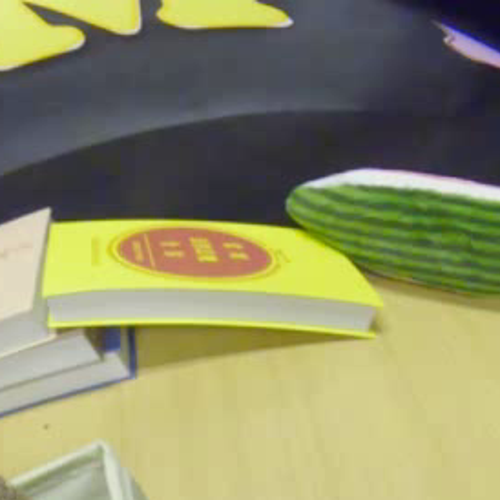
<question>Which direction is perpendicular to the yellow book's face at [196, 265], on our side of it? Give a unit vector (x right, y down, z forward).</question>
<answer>x=0.15, y=-0.89, z=-0.43</answer>
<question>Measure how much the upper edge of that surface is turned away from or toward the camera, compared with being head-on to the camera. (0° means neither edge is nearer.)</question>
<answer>Away by 62°</answer>
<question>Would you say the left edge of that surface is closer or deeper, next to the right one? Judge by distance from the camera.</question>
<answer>Closer</answer>
